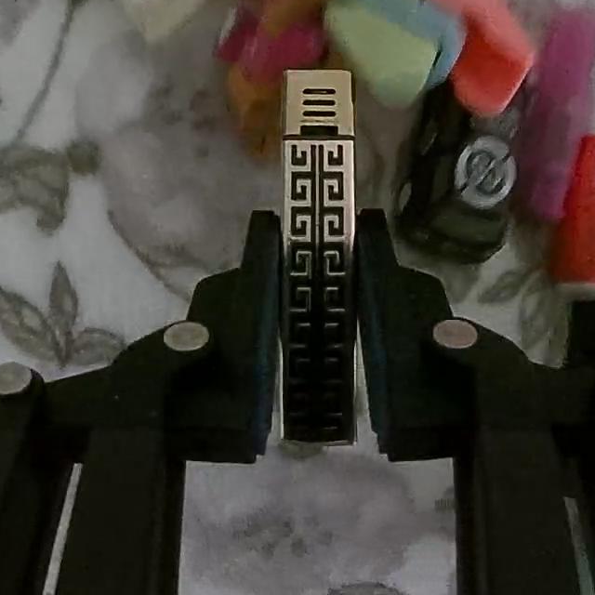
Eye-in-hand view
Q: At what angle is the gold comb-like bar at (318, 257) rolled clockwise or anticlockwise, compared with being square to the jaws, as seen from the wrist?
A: 2 deg clockwise.
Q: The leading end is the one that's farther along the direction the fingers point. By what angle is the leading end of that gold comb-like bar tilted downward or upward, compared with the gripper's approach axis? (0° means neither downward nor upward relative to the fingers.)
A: 54 deg up.
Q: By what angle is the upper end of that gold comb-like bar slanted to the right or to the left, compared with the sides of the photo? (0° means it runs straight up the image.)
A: 2 deg right.
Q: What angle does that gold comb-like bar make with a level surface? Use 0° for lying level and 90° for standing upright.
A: 0 deg.
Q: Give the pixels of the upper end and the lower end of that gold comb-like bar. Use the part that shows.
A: (324, 70) and (311, 442)
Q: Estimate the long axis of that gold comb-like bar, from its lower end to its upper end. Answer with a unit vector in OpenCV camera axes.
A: [0.04, -1.00, -0.02]
